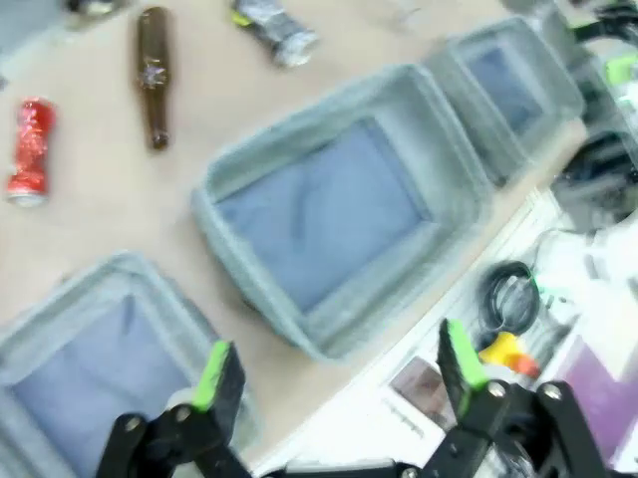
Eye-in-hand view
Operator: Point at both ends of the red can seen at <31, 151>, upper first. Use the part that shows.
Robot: <40, 98> and <25, 205>
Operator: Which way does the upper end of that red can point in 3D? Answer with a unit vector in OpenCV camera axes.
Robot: [-0.17, -0.97, 0.18]
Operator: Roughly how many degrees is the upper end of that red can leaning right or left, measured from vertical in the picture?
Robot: Right by 8 degrees
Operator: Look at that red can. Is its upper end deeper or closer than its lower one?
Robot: Deeper
